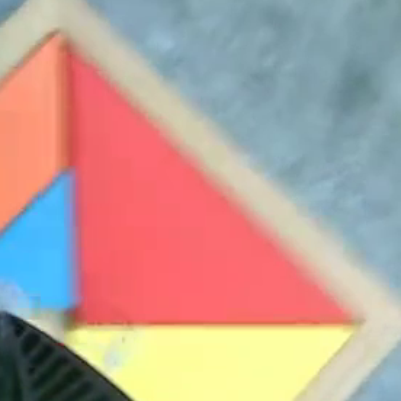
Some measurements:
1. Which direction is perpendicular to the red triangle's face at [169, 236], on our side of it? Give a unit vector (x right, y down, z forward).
x=0.33, y=-0.11, z=-0.94
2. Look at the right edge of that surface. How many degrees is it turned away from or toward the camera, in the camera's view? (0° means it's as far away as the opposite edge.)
Away by 17 degrees
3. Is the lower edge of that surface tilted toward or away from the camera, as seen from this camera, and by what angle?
Toward by 3 degrees
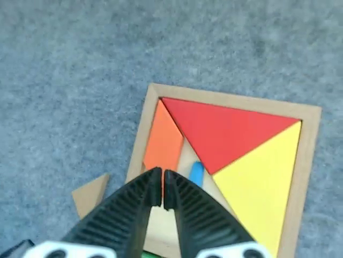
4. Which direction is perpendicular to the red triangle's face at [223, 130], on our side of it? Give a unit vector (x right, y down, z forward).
x=-0.28, y=-0.17, z=-0.94
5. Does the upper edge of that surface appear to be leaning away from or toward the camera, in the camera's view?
Away
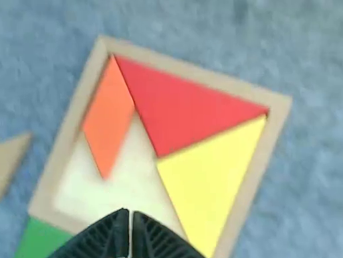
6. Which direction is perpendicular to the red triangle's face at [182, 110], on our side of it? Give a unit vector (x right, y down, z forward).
x=-0.04, y=-0.19, z=-0.98
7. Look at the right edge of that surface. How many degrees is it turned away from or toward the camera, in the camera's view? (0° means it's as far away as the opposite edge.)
0 degrees
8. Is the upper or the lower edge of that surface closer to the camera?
Lower
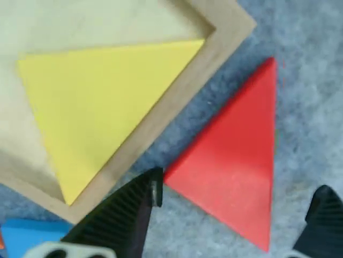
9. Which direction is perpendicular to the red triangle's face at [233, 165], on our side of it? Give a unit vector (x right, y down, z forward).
x=-0.06, y=0.40, z=-0.91
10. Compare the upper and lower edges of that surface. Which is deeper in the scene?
Lower
